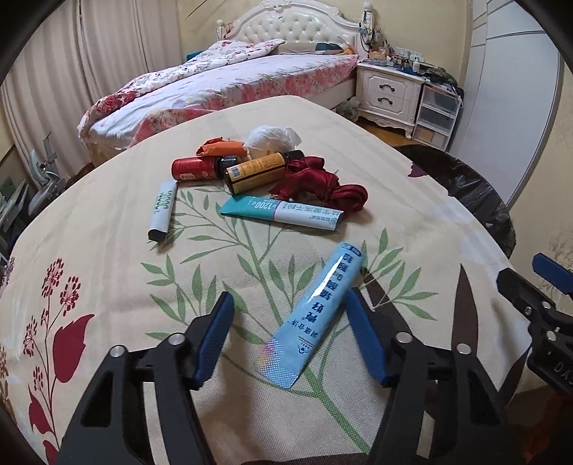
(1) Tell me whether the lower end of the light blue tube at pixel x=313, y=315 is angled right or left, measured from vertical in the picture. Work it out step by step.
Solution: Ends: lower x=270, y=381; upper x=353, y=245
Result: Left
